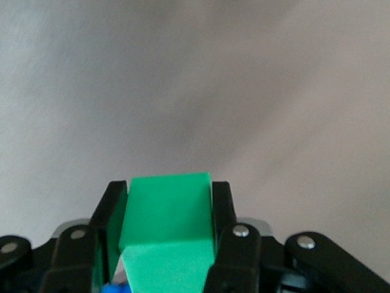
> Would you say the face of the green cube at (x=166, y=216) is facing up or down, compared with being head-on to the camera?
Up.
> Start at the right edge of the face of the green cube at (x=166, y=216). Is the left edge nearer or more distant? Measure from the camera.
More distant.
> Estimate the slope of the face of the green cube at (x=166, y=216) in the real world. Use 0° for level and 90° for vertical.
84°.
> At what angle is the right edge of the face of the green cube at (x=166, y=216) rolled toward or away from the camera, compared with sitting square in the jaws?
Toward by 4°.
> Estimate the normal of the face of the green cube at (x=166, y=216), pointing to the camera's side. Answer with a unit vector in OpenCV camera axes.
x=-0.07, y=-0.76, z=-0.65
